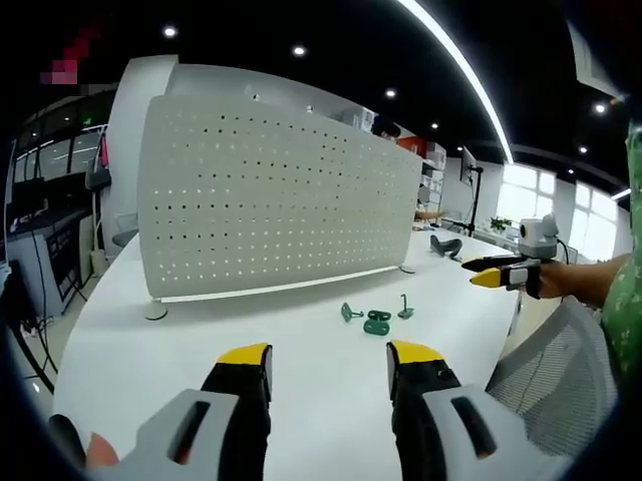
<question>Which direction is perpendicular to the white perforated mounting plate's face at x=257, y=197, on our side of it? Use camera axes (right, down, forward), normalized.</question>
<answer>[0.52, 0.28, -0.80]</answer>
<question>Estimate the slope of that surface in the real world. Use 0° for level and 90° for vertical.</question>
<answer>90°</answer>
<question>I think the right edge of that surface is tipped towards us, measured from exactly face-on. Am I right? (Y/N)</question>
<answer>N</answer>
